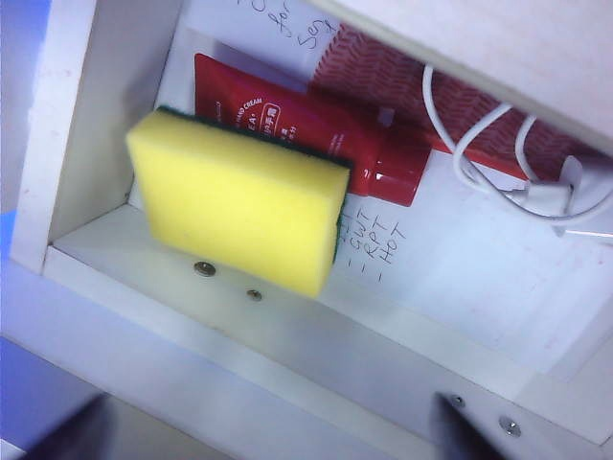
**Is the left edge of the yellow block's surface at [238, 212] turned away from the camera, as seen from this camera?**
yep

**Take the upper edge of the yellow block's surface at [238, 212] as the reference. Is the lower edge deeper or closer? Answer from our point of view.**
deeper

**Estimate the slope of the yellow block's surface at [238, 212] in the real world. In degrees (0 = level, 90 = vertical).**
21 degrees

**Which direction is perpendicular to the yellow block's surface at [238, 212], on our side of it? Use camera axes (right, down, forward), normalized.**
x=-0.33, y=0.63, z=-0.71

